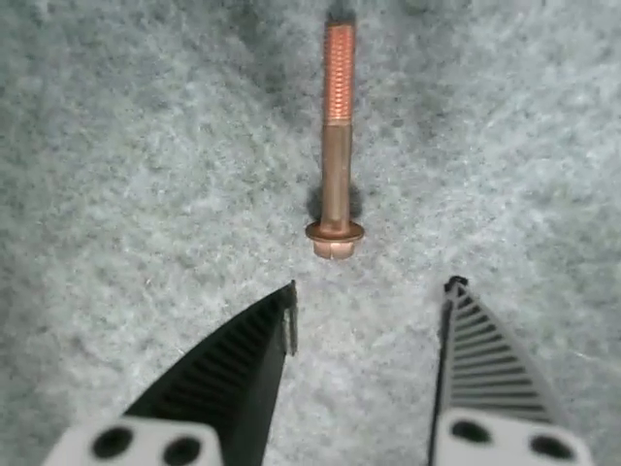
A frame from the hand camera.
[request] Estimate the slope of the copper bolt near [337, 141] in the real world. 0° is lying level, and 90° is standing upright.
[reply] 1 deg.
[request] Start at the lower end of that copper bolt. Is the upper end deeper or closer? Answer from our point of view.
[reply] Closer.
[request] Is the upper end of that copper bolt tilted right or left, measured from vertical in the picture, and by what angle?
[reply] 2 deg right.
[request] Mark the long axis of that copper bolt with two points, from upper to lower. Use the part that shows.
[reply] [342, 8] and [333, 258]
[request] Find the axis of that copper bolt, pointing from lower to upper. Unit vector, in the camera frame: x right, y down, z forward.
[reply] [0.01, -0.92, -0.39]
